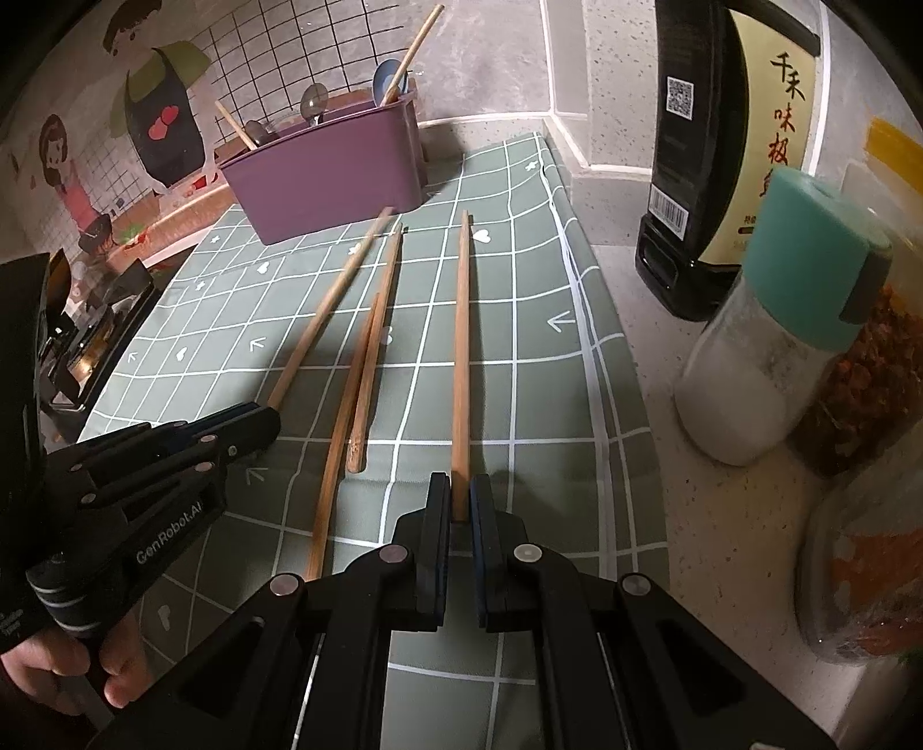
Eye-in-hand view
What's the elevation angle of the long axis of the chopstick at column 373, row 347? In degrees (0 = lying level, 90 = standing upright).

1°

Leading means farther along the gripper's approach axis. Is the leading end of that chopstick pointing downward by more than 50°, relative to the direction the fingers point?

no

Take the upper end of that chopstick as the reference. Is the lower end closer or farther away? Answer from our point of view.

closer

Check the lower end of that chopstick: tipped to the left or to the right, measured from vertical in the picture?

to the left

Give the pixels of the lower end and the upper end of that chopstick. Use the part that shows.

column 353, row 473 and column 401, row 222

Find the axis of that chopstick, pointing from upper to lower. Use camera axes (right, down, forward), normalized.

x=0.02, y=0.78, z=-0.62

